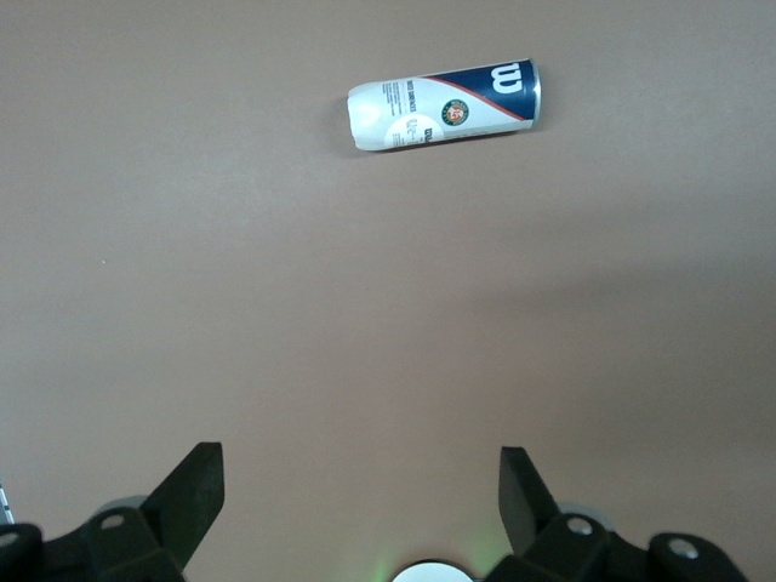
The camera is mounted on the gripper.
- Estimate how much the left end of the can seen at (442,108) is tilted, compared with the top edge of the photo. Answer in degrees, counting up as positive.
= -9
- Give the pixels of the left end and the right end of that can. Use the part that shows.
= (349,122) and (540,93)
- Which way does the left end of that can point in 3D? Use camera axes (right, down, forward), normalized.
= (-0.99, 0.12, 0.10)
